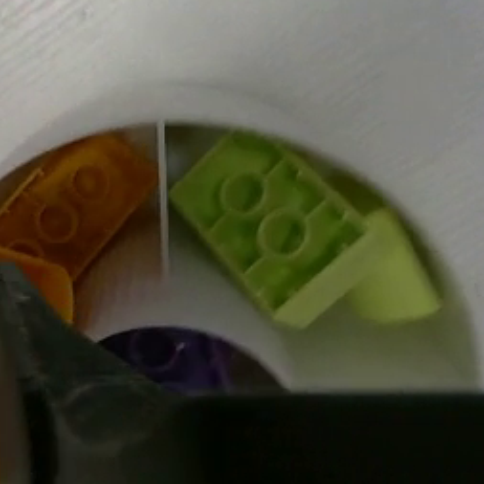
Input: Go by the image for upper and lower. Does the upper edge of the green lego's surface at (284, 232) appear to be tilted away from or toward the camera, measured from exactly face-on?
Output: Away from the camera.
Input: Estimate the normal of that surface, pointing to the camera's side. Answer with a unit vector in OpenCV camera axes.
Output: [-0.28, -0.22, -0.93]
